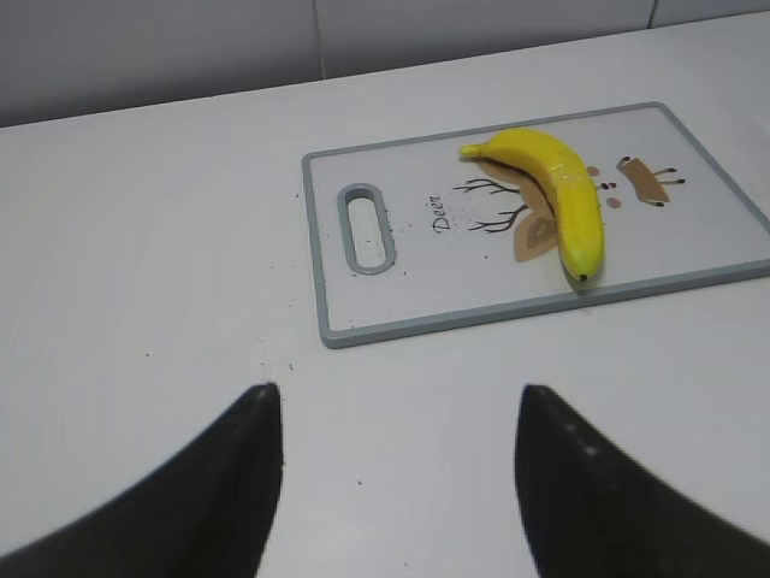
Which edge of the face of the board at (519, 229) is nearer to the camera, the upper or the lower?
lower
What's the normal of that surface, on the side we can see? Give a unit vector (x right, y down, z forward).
(-0.06, -0.64, -0.77)
